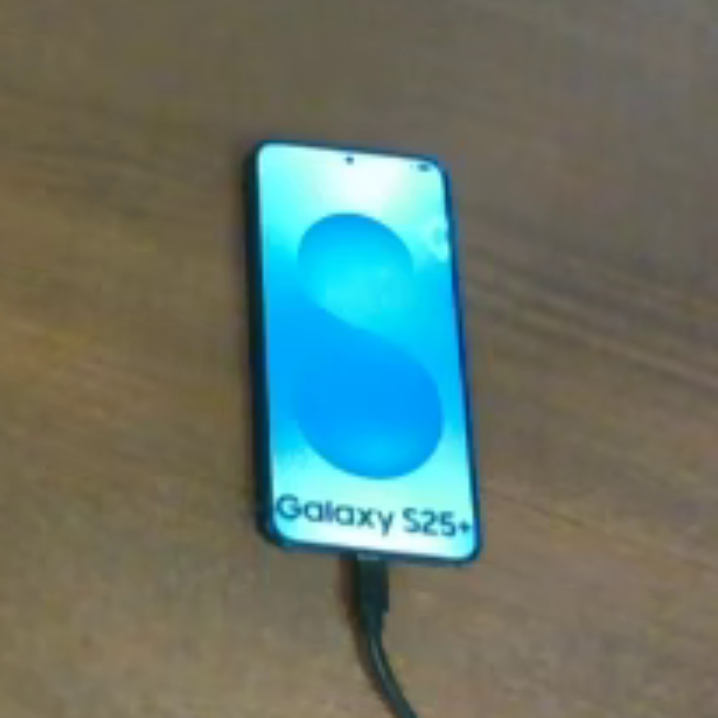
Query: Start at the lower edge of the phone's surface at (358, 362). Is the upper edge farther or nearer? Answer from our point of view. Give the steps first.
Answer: Normal (right, down, forward): x=0.54, y=-0.31, z=-0.78
Result: farther
